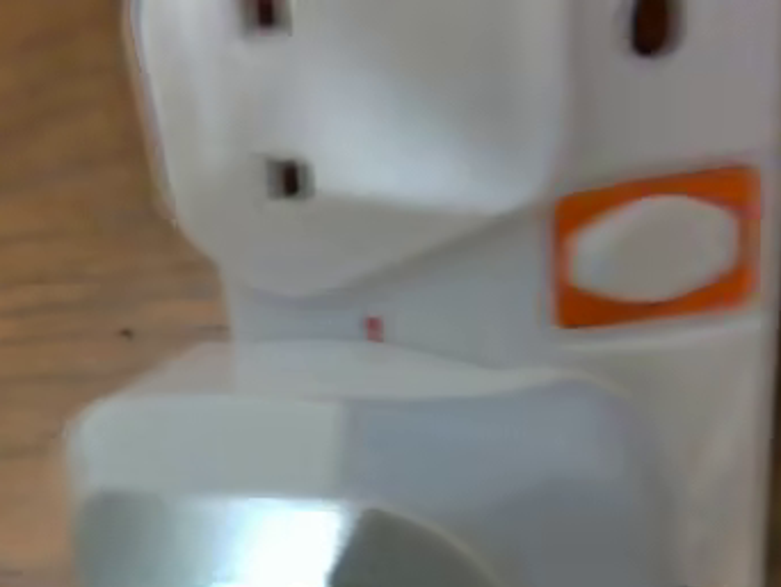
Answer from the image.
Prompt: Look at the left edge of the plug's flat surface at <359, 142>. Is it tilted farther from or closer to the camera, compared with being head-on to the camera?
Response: Farther from the camera.

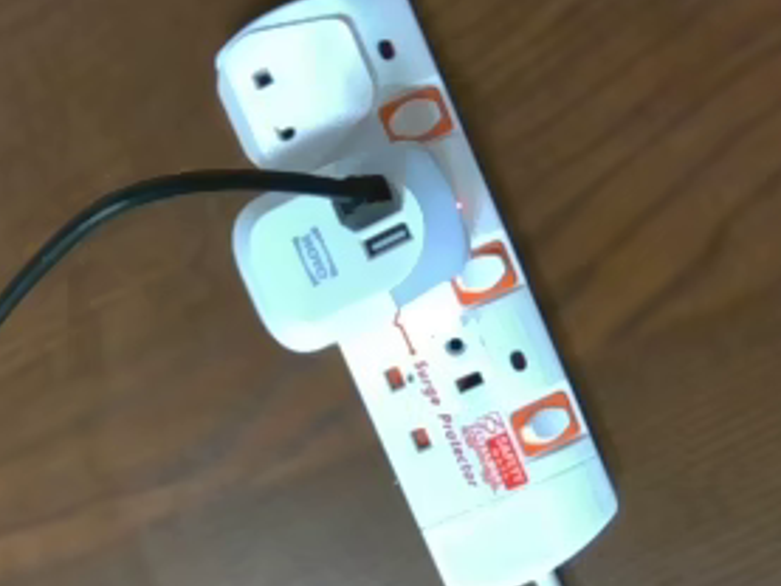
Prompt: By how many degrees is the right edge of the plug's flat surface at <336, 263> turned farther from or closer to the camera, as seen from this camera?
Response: Closer to the camera by 7 degrees.

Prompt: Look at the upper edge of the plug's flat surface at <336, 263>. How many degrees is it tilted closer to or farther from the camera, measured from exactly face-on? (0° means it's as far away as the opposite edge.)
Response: Closer to the camera by 1 degree.

